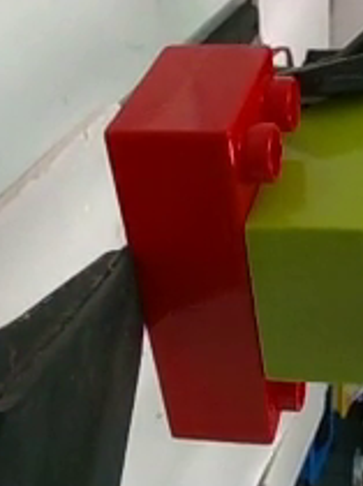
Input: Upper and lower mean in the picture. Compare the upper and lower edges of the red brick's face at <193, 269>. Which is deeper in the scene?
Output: The lower edge.
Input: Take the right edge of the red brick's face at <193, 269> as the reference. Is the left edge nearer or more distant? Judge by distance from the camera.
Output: More distant.
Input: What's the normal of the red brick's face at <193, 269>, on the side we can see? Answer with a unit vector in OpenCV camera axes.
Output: [-0.26, 0.58, -0.77]
